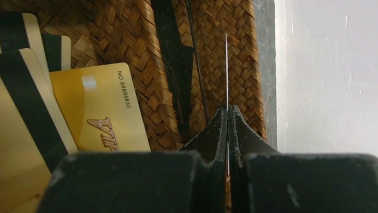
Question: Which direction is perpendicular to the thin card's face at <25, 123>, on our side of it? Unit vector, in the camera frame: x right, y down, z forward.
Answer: [0.63, 0.15, -0.76]

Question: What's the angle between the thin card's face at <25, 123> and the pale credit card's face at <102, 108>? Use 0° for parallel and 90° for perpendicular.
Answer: 51 deg.

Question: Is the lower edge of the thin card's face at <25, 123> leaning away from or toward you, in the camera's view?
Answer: Away from me.

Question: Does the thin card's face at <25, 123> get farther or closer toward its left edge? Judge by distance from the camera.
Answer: Closer.

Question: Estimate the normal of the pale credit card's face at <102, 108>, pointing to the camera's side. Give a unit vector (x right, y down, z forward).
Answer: [-0.17, 0.39, -0.90]

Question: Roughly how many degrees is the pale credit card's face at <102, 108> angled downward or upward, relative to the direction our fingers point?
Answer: Upward by 34 deg.

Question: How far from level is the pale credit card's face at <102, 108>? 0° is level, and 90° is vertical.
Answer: 54 deg.

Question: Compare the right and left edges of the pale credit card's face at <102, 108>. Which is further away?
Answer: The left edge.

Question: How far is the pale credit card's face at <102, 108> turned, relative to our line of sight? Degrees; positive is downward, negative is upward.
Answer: 26

